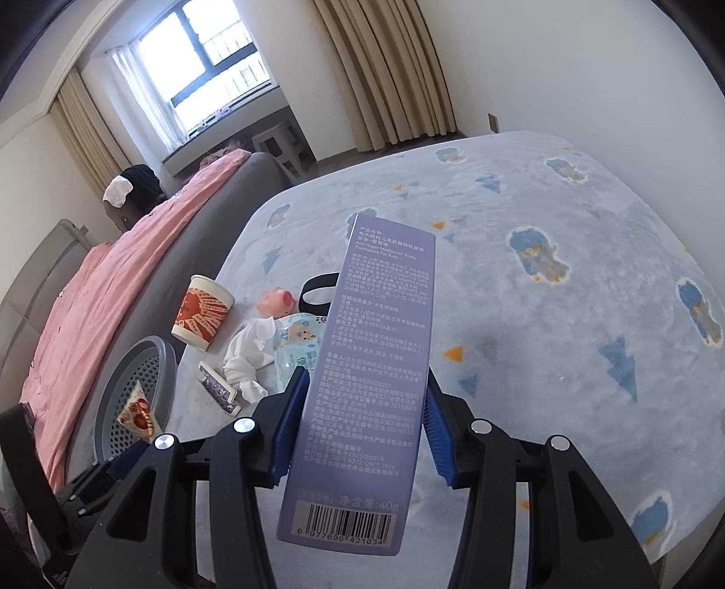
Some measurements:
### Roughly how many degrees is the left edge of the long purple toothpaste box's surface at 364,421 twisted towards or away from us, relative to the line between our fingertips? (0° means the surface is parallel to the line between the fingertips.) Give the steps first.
Normal (right, down, forward): (0.16, -0.54, -0.82)
Line between the fingertips: (1.00, 0.00, 0.00)
Result: towards by 9 degrees

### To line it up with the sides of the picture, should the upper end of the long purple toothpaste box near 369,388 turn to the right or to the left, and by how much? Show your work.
Ends: upper 394,217; lower 339,554
Result: turn it left by 9 degrees

